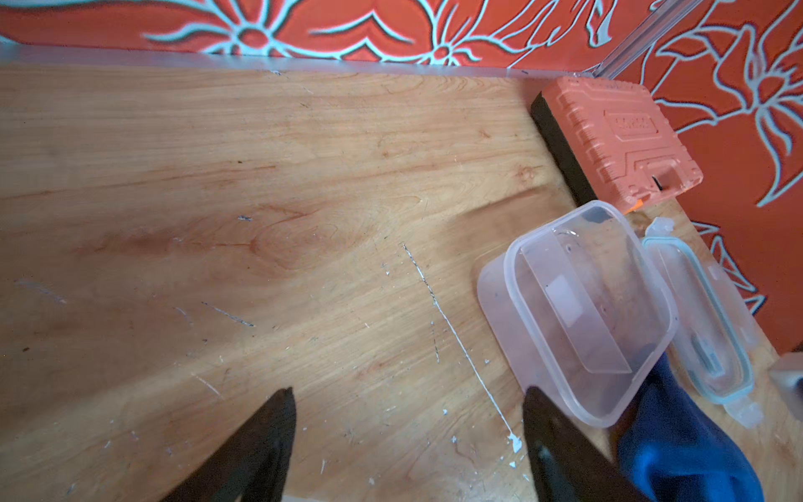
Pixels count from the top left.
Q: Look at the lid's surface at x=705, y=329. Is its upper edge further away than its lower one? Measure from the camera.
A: yes
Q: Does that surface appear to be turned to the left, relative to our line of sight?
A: no
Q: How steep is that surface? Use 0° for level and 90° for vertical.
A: 3°
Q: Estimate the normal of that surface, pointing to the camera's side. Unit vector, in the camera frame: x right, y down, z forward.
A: [0.33, -0.37, -0.87]
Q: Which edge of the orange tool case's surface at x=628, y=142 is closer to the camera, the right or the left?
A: left
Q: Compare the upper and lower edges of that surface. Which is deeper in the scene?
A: upper
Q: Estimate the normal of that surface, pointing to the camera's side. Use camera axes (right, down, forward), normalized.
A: [0.37, -0.34, -0.86]
